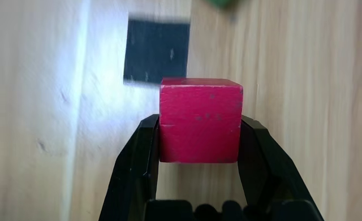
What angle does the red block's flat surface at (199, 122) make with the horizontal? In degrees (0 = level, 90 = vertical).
17 deg

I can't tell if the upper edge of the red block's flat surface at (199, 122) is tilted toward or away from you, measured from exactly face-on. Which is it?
Toward

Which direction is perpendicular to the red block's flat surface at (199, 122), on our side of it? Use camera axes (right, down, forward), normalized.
[0.02, 0.22, -0.97]

